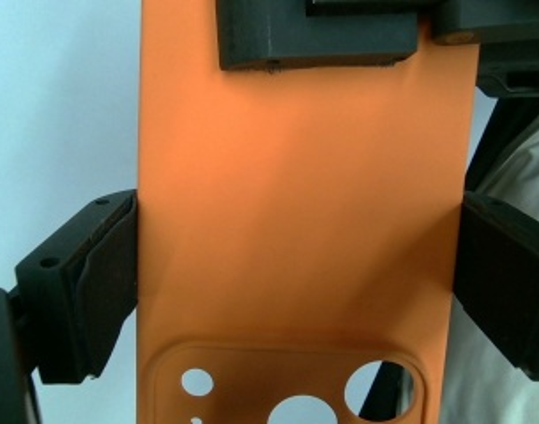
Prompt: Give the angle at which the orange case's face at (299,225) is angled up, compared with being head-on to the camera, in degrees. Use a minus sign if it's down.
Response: -8

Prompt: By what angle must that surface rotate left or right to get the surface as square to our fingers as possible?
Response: Turn it 2 deg right.

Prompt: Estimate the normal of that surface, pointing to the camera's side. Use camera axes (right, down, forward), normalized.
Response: (-0.03, 0.11, -0.99)

